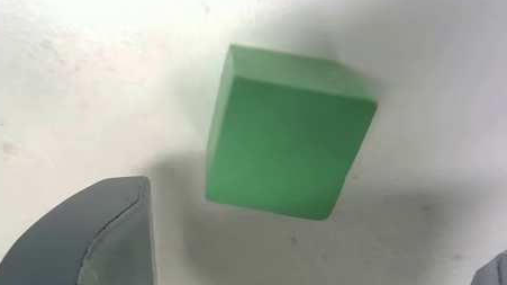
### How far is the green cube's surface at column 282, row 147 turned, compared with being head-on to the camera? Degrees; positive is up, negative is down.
-23

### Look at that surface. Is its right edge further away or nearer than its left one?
further away

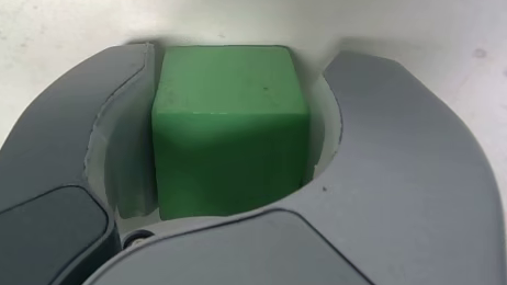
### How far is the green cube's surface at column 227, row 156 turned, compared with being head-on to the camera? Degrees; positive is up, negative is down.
-32

